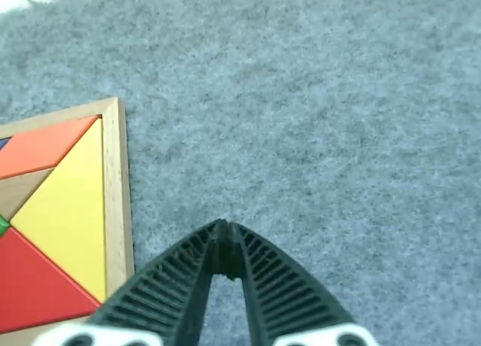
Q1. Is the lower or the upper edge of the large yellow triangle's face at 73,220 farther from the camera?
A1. upper

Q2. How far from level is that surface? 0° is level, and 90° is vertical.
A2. 1°

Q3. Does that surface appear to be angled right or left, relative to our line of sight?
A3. left

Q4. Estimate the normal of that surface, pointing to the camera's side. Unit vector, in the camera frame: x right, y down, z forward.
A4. x=-0.15, y=-0.35, z=-0.92

